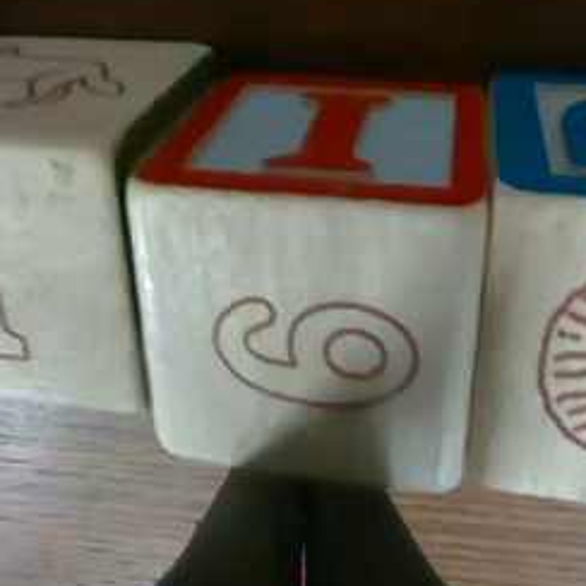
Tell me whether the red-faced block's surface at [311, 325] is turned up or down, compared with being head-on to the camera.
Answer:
Down.
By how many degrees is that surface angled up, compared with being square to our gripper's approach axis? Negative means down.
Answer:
0
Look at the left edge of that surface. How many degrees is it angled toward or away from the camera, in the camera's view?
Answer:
14 degrees away from the camera.
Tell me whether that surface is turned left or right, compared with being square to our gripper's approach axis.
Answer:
Left.
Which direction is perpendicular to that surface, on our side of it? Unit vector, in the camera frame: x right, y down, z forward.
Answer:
[-0.21, 0.55, -0.81]
